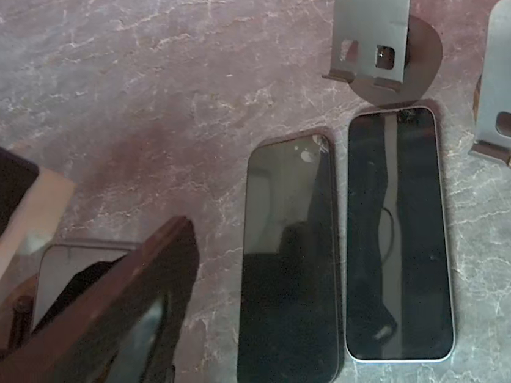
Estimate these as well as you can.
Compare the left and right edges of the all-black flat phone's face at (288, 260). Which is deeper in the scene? The left edge
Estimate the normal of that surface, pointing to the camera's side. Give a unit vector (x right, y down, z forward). (-0.50, -0.17, -0.85)
